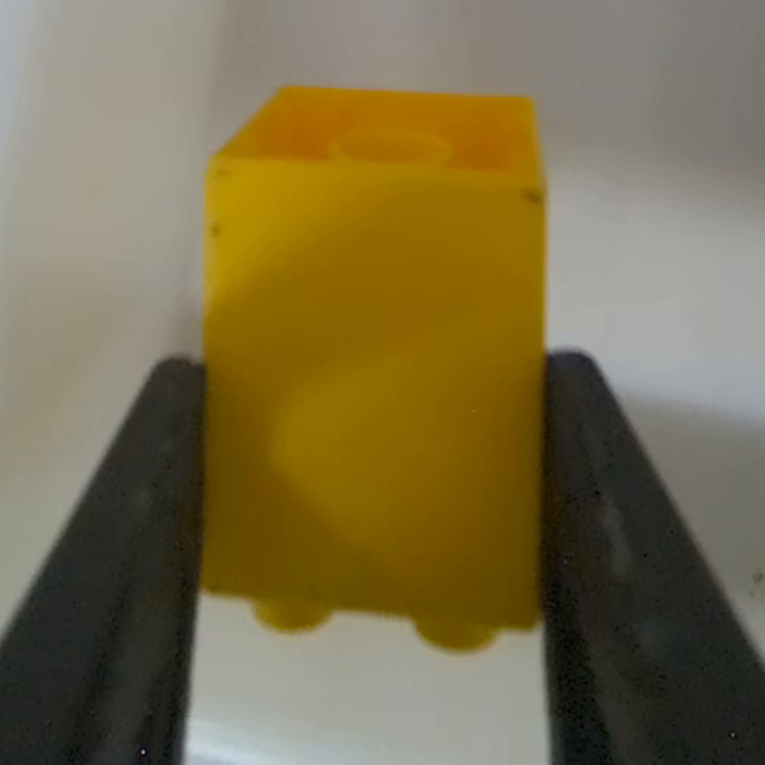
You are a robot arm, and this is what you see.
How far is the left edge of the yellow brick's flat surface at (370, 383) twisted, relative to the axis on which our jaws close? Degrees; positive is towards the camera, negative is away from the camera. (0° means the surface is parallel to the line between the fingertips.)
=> -6
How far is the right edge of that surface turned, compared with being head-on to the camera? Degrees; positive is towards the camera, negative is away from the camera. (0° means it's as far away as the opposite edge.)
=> 6
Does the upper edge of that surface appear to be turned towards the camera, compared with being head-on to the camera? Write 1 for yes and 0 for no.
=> 1
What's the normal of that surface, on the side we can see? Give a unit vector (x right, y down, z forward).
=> [-0.09, 0.36, -0.93]
